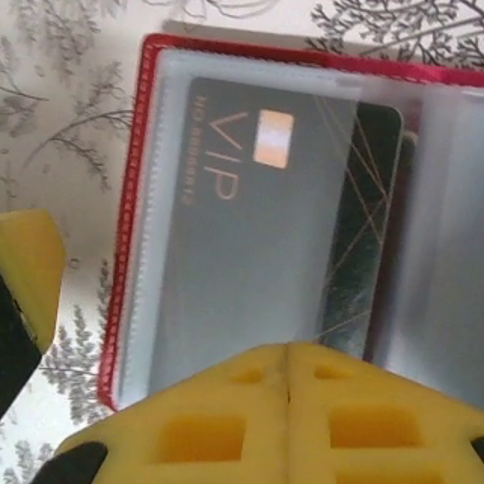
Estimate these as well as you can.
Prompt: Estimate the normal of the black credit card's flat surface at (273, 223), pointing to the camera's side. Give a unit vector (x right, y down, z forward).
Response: (-0.66, 0.10, -0.74)

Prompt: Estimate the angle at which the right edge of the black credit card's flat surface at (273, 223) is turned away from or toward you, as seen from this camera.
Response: Toward by 38°.

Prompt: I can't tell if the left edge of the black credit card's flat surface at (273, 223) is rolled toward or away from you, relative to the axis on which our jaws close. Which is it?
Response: Away.

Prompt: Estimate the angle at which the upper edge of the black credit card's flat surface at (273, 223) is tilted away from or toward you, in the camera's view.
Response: Toward by 6°.

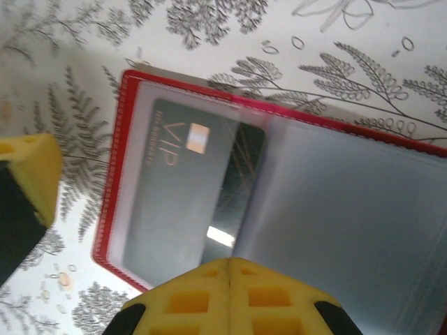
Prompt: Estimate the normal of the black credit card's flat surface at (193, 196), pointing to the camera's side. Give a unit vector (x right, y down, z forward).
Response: (-0.46, 0.09, -0.88)

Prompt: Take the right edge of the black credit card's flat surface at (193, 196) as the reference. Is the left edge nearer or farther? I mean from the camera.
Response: Farther.

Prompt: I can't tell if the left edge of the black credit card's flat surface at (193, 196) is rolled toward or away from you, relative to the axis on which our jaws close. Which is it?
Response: Away.

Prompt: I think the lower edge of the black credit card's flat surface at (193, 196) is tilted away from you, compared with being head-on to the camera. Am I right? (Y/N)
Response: Y

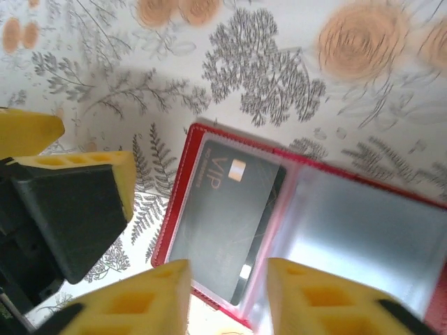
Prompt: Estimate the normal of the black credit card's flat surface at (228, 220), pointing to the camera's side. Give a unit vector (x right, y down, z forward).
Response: (-0.49, -0.03, -0.87)

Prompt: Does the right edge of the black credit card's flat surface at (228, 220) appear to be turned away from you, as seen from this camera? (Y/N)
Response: N

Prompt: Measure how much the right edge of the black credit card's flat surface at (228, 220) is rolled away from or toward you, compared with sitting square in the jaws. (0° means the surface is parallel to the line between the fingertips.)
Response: Toward by 29°.

